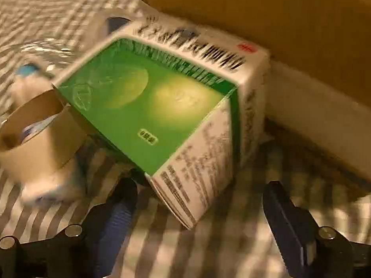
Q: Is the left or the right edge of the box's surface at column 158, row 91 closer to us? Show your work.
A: Normal (right, down, forward): (-0.14, -0.51, -0.85)
Result: Right.
